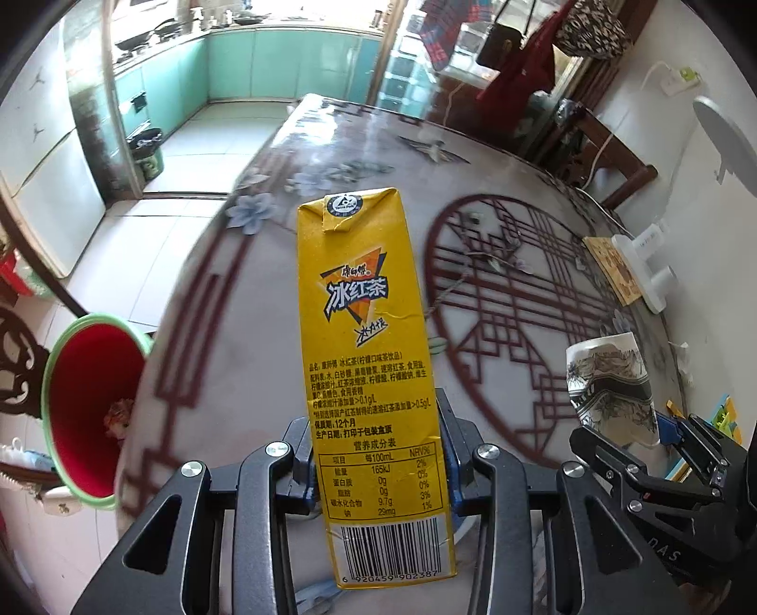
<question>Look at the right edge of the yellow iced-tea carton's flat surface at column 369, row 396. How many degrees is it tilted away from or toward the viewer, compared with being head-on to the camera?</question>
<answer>4° toward the viewer</answer>
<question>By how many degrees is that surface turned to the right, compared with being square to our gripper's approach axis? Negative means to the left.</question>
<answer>-4</answer>
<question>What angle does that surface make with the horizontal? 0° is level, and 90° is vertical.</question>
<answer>21°</answer>
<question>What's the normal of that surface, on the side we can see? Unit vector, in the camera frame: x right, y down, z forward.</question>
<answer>x=-0.05, y=-0.29, z=-0.96</answer>
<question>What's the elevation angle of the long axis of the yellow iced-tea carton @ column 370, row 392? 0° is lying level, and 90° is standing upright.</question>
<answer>11°</answer>
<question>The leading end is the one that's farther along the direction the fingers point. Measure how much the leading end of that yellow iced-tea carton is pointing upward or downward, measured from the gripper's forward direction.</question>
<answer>60° upward</answer>
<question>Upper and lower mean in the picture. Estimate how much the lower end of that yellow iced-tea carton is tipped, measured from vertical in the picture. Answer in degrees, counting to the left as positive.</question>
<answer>-7</answer>
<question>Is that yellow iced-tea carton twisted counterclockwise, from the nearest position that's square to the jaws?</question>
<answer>Yes</answer>
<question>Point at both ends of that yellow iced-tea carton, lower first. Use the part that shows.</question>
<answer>column 398, row 587 and column 348, row 191</answer>
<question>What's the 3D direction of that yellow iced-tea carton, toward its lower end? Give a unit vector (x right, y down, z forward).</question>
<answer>x=0.12, y=0.95, z=-0.29</answer>
